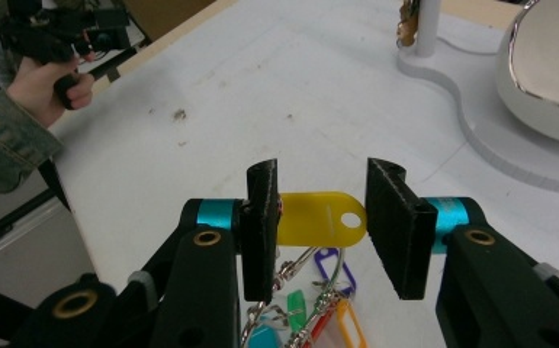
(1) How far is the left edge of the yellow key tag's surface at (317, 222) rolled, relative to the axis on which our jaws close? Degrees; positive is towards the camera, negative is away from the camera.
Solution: -7
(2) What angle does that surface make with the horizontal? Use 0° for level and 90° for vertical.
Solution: 45°
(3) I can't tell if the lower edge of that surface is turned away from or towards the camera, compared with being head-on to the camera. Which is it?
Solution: Away
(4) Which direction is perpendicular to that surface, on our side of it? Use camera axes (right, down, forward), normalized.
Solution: x=-0.16, y=0.18, z=-0.97
